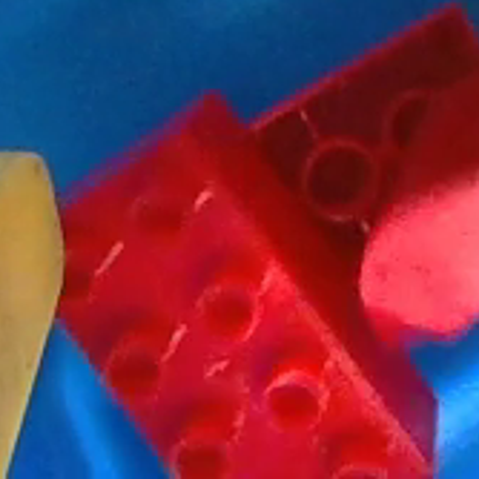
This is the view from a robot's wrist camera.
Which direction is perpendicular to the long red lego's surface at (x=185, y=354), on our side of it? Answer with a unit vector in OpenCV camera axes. x=-0.09, y=0.17, z=-0.98
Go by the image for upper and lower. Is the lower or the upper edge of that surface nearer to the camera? The upper edge.
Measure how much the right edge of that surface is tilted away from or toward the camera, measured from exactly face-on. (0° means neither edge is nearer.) 8° toward the camera.
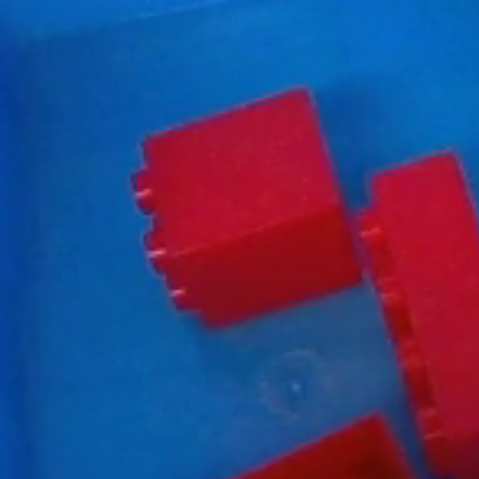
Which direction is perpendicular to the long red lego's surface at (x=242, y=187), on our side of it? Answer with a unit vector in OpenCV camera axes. x=-0.23, y=-0.50, z=-0.83
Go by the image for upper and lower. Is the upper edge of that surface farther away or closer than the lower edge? Farther away.
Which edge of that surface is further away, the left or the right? The left edge.
